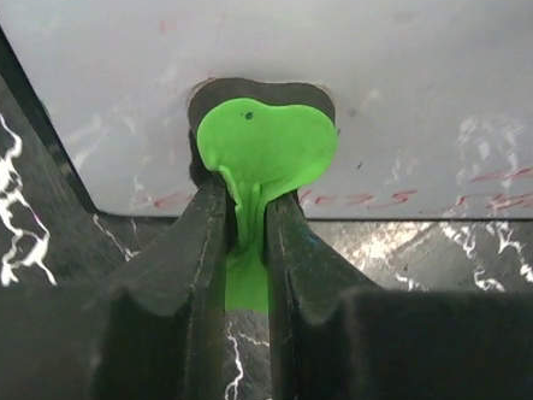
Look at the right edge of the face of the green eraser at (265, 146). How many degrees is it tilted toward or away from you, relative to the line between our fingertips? 0 degrees
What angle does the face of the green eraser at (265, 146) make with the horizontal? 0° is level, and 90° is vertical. 34 degrees
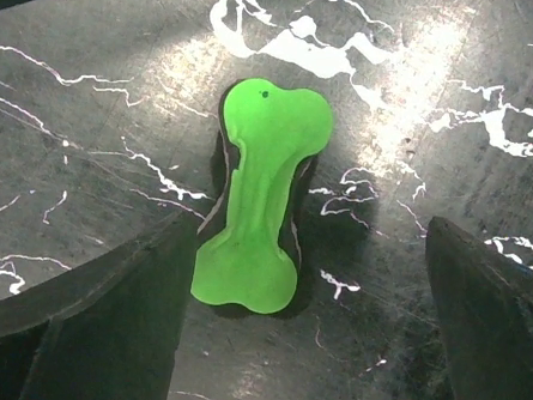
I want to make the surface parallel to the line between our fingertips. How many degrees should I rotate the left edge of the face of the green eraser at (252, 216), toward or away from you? turn it away from me by 3 degrees
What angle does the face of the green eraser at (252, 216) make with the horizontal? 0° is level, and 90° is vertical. 8 degrees
